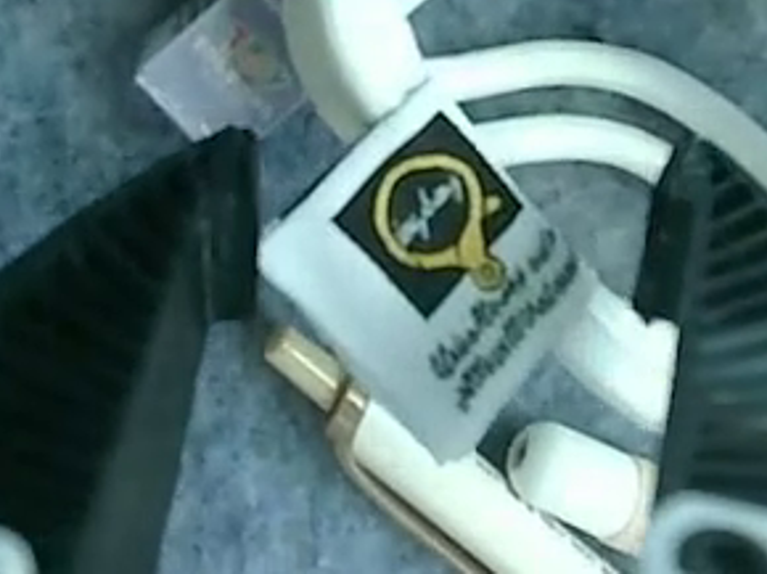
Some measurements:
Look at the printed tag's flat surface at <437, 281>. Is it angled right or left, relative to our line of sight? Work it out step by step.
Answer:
Normal (right, down, forward): (0.32, 0.16, -0.93)
Result: Right
